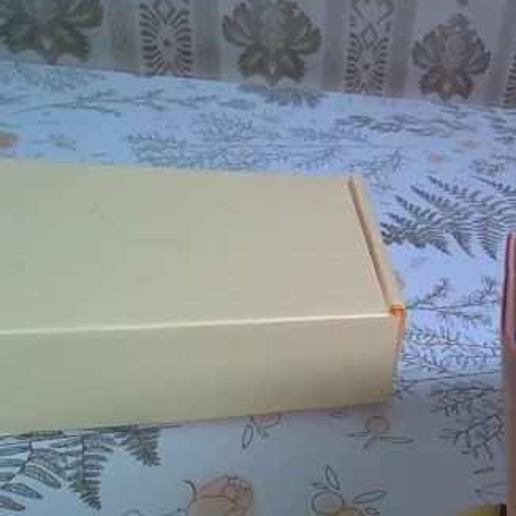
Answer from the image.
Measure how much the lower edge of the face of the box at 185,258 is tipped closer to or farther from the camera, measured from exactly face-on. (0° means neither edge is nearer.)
55 degrees closer
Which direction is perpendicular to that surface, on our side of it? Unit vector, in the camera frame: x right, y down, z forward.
[0.01, -0.82, -0.57]
